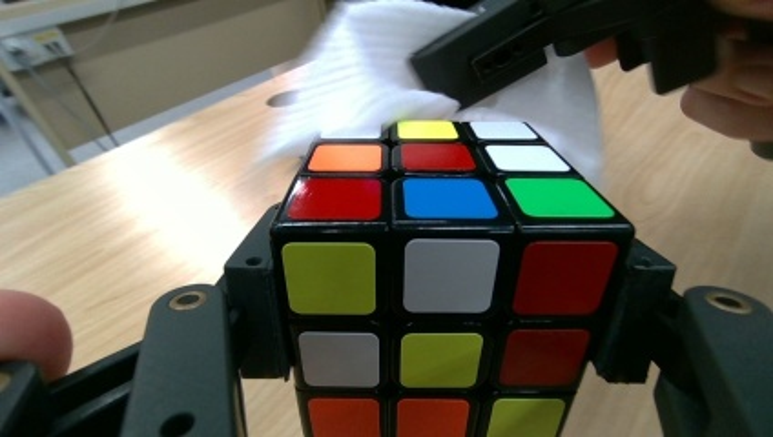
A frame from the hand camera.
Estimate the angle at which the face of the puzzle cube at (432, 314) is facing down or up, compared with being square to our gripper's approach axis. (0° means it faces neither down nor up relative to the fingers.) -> 8 degrees down
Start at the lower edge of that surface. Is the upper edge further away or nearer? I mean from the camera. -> nearer
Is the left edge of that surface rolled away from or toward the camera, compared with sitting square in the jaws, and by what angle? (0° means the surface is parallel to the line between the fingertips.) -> 1 degree away from the camera
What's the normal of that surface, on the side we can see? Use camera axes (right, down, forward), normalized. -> (-0.02, 0.43, -0.90)
